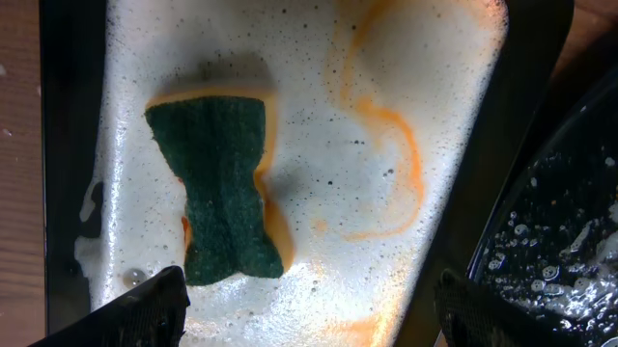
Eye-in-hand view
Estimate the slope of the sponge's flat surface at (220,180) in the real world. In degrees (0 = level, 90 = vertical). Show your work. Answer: Normal (right, down, forward): [0.15, 0.28, -0.95]
Up: [0.09, 0.29, -0.95]
Result: 3°.
